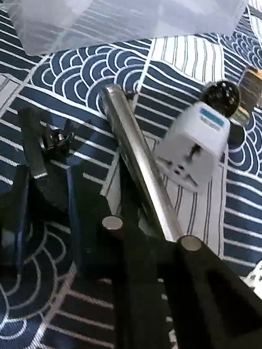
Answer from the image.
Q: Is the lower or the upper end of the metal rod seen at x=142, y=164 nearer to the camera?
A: The lower end
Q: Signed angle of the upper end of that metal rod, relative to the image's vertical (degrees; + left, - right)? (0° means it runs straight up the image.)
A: 23
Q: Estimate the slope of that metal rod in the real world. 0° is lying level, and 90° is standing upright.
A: 1°
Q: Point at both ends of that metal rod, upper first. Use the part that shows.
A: x=107, y=86 and x=172, y=243
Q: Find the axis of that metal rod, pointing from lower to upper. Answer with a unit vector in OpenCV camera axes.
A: [-0.35, -0.87, 0.34]
